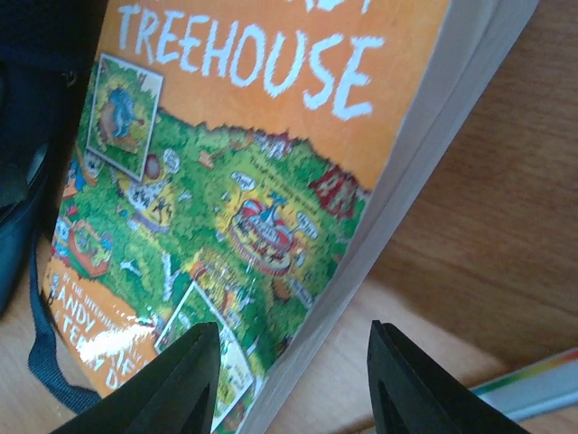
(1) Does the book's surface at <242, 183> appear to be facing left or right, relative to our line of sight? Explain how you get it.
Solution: Normal (right, down, forward): x=-0.57, y=0.08, z=-0.82
Result: left
